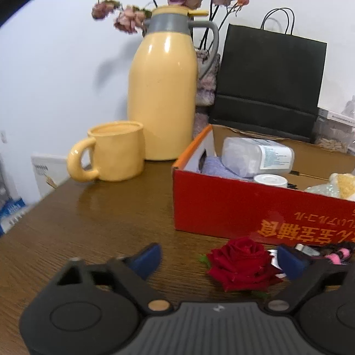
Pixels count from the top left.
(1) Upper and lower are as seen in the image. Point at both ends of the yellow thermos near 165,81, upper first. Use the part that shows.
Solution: 170,4 and 166,160
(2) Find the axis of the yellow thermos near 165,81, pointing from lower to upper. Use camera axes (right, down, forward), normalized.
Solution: x=-0.05, y=-0.95, z=-0.32
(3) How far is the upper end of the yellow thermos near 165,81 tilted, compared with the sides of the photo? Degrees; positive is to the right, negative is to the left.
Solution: 1
